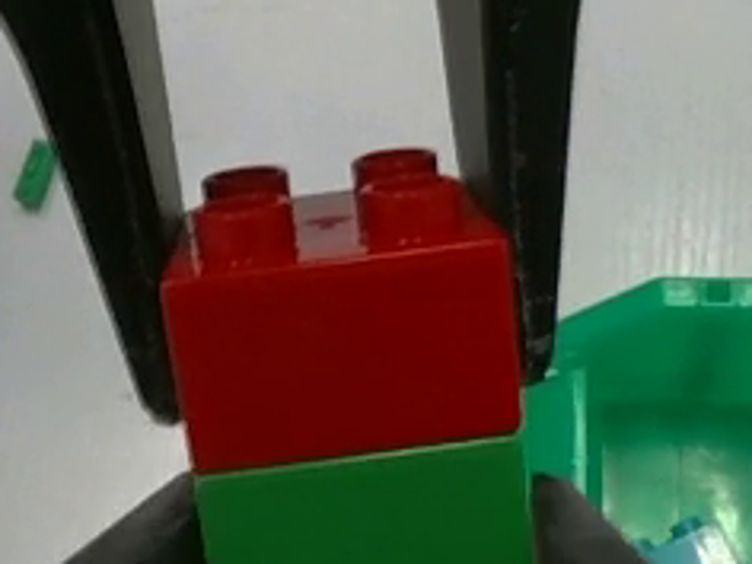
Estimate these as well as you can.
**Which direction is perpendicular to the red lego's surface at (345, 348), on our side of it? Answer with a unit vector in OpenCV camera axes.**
x=0.08, y=0.28, z=-0.96

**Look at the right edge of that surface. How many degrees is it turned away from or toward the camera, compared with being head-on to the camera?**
away by 3°

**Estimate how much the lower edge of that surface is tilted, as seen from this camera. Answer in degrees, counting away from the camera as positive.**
19

